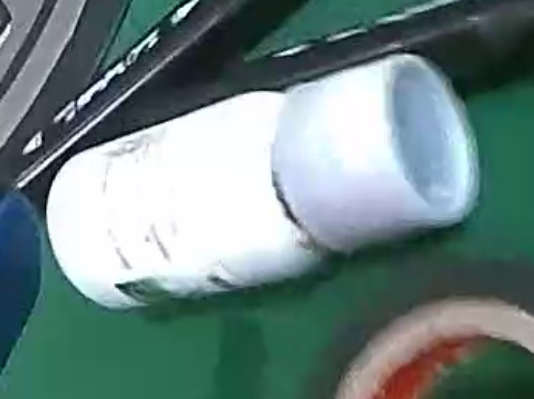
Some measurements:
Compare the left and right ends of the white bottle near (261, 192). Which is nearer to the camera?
The right end
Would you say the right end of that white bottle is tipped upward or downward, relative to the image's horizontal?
Upward
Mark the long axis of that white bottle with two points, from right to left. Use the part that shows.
(467, 122) and (54, 254)
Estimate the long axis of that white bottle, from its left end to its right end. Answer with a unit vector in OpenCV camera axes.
[0.81, -0.27, -0.52]
